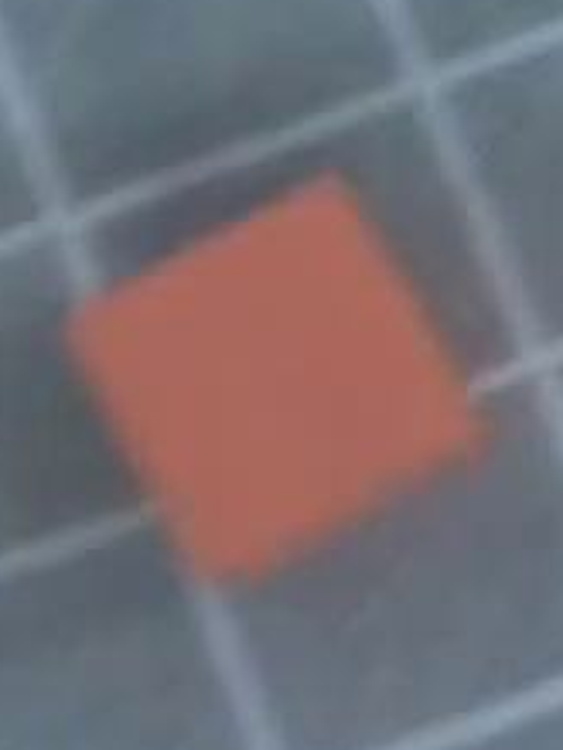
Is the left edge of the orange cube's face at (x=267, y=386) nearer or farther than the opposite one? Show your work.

Normal (right, down, forward): (-0.15, -0.09, -0.98)
Result: farther

